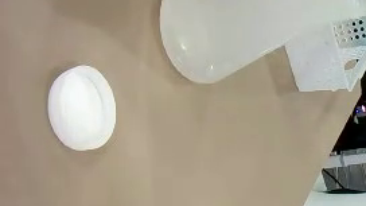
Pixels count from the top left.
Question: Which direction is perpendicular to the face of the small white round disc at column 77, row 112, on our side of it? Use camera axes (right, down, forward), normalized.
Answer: x=0.77, y=-0.12, z=-0.62

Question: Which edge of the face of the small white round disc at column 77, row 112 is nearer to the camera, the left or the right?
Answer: left

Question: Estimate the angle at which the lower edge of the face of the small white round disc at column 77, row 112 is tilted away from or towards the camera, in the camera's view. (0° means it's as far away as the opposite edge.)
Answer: 9° towards

